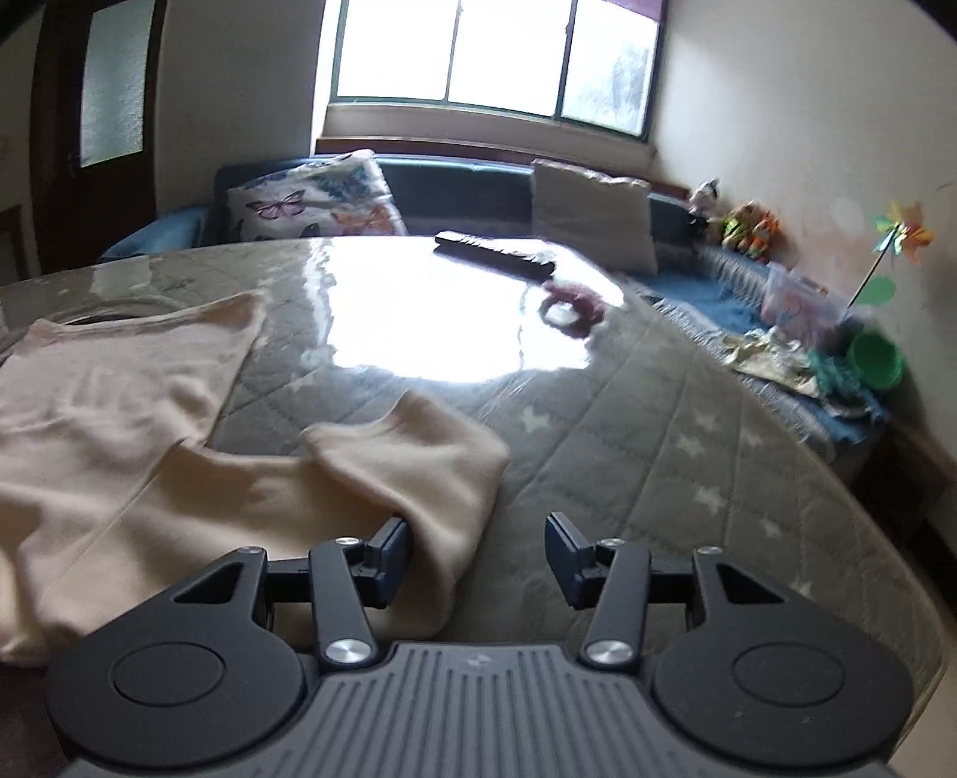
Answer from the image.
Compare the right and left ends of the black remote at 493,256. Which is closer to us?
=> right
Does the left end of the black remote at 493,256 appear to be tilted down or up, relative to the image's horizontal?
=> up
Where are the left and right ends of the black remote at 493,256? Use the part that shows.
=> 434,238 and 552,277
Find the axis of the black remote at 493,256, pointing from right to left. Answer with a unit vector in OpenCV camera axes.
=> (-0.81, -0.42, 0.42)
